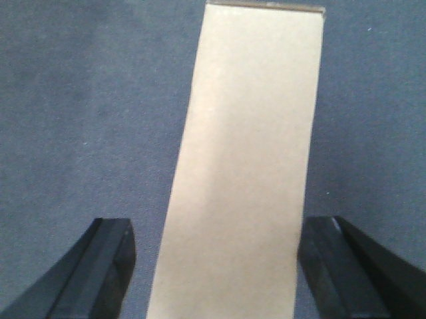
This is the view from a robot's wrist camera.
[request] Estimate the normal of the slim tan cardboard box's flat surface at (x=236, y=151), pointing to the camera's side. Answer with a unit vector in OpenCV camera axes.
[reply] (-0.09, -0.18, -0.98)
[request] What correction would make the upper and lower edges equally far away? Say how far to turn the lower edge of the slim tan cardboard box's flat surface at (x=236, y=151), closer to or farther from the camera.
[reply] Turn it farther from the camera by 12 degrees
